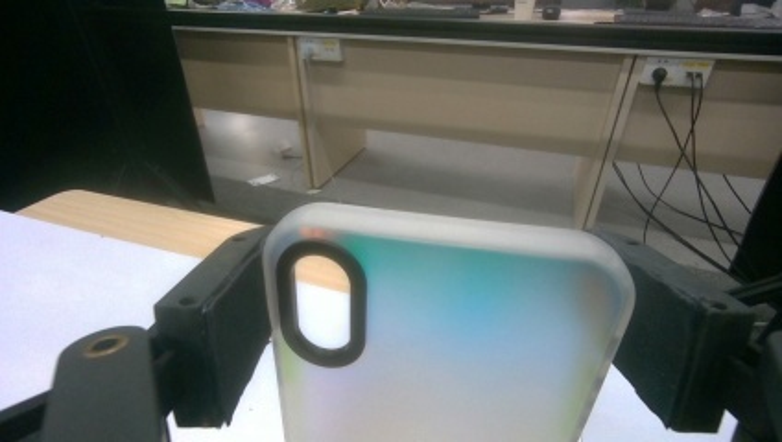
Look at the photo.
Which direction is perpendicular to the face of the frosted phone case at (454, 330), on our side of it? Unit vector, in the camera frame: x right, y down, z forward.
x=-0.11, y=0.41, z=-0.91

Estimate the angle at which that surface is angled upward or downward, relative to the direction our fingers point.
Down by 6°

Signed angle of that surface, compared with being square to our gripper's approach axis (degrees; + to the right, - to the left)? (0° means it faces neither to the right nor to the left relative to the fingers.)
-6

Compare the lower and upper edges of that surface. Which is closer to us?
Upper

